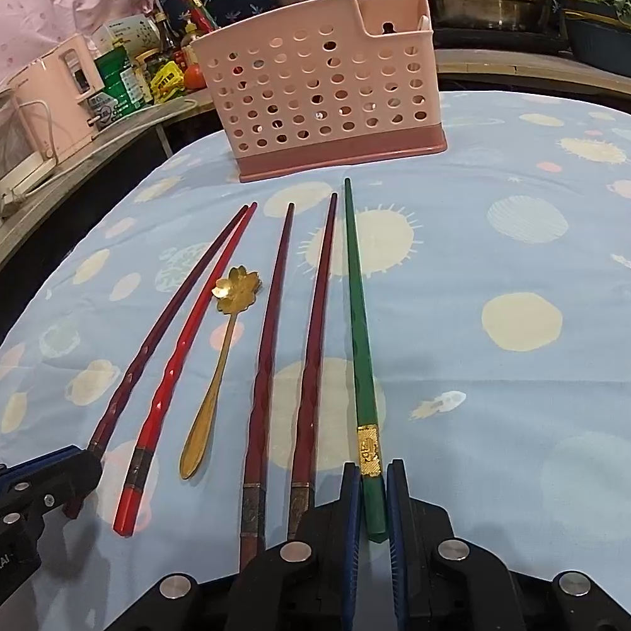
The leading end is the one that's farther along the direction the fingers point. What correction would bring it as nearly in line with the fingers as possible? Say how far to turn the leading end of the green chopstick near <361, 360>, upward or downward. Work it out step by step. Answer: Ends: upper <348, 177>; lower <377, 542>
Axis, lower to upper (right, down, forward): x=0.02, y=-0.69, z=0.72
Fingers: x=0.15, y=-0.10, z=0.98
Result: turn it down by 38°
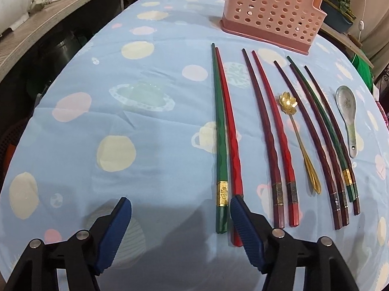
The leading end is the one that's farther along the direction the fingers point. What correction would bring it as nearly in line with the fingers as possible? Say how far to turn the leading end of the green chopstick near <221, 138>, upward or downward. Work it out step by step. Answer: Ends: upper <212, 43>; lower <220, 233>
Axis, lower to upper (right, down, forward): x=0.04, y=-0.88, z=0.46
Fingers: x=-0.09, y=-0.23, z=0.97
Result: turn it down by 49°
